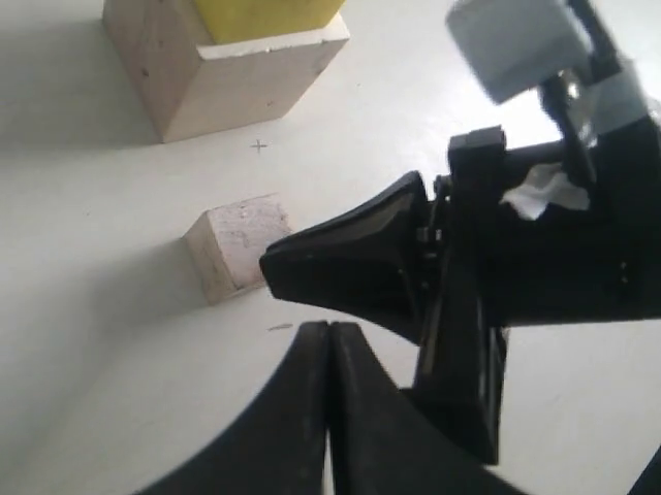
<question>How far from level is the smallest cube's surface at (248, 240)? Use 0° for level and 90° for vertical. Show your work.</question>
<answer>Normal (right, down, forward): [0.50, -0.27, -0.82]
Up: [0.48, -0.26, -0.84]
Result: 2 degrees.</answer>
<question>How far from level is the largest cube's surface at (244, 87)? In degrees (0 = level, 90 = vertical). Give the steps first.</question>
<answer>Normal (right, down, forward): [0.42, 0.90, -0.05]
Up: [0.48, -0.26, -0.84]
Result: 90 degrees.</answer>
